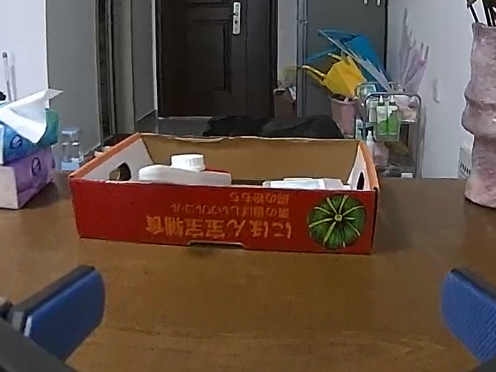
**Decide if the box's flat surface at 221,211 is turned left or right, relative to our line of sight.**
Left.

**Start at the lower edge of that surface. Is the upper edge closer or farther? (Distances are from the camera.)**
Closer.

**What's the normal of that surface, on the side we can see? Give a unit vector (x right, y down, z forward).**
x=-0.14, y=0.36, z=-0.92

